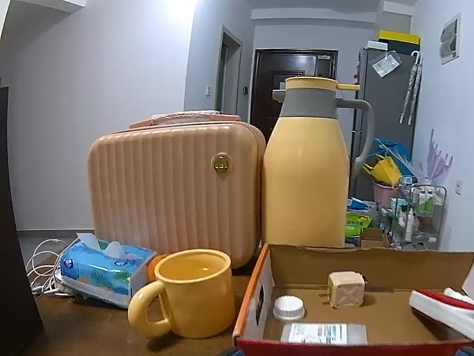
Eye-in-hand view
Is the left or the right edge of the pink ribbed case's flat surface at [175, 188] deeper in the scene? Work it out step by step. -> Normal (right, down, forward): x=-0.21, y=0.14, z=-0.97
Result: the left edge
